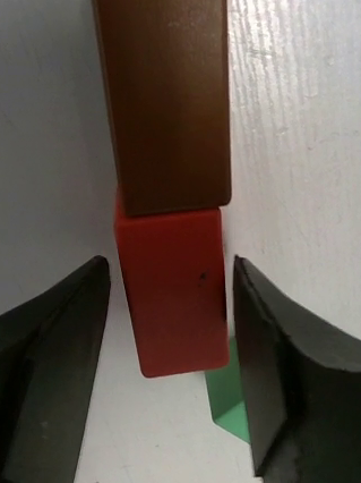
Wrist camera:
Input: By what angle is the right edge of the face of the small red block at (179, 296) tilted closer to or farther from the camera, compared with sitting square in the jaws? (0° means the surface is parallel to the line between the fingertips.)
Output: 6 deg farther from the camera.
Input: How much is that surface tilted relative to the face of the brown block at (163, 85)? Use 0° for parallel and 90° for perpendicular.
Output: 2 deg.
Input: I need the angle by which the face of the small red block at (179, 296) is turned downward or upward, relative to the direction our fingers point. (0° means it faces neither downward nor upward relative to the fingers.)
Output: 23 deg upward.
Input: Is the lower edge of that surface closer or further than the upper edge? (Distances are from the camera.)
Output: Further.
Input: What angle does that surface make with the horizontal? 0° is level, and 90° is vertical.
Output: 1 deg.
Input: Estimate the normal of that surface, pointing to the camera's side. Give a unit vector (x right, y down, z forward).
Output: [0.08, 0.51, -0.86]
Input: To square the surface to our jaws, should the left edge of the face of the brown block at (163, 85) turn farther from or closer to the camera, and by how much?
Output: Turn it 7 deg farther from the camera.
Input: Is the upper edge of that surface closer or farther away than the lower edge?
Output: Closer.
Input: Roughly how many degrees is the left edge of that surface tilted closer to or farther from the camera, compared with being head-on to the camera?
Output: 4 deg closer to the camera.
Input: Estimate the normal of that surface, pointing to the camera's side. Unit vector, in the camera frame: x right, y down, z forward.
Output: [0.10, 0.49, -0.86]
